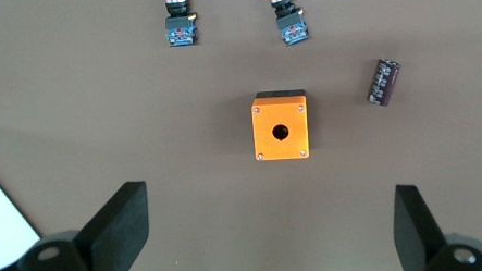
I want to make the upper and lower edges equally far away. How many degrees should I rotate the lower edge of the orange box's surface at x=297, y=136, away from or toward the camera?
turn it 22° toward the camera
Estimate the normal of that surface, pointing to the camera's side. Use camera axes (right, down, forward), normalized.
(-0.17, 0.38, -0.91)
